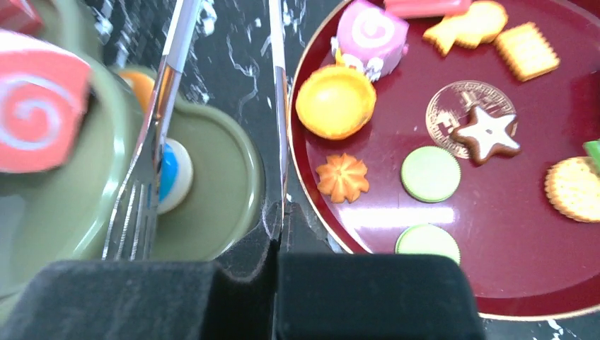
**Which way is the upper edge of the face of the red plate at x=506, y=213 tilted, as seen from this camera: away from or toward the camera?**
Away

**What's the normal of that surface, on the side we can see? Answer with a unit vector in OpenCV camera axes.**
[-0.15, -0.27, -0.95]

